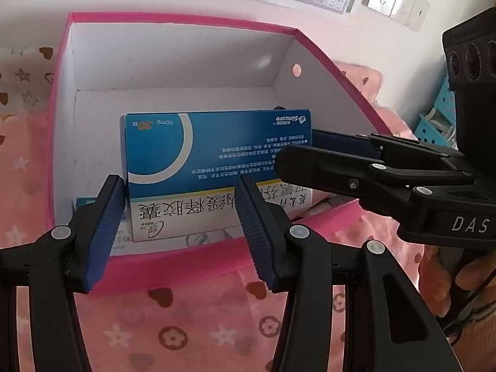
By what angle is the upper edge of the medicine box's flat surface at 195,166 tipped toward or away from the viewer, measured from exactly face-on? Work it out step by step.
Normal (right, down, forward): (0.50, 0.18, -0.85)
Result: toward the viewer by 7°
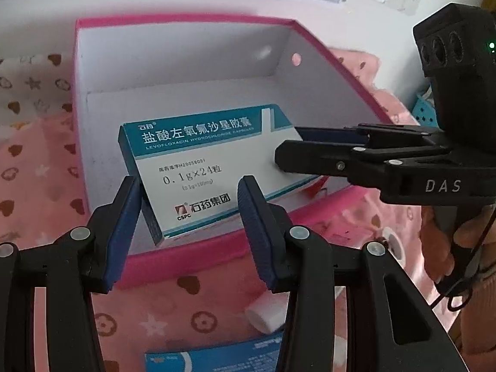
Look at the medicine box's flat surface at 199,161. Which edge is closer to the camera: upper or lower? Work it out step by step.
Normal (right, down, forward): (0.44, -0.41, -0.80)
Result: the lower edge
